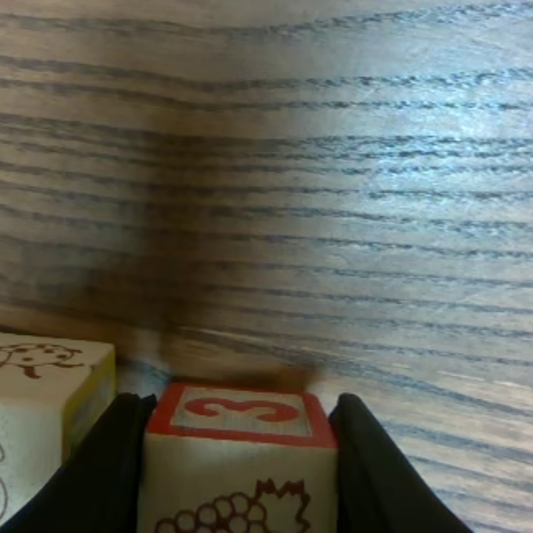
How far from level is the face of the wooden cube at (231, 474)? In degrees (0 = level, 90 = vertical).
8°
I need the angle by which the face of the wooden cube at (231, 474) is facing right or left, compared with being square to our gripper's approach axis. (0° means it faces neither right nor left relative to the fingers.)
2° left
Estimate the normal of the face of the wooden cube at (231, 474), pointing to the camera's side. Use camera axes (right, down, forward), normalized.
(0.05, 0.06, -1.00)
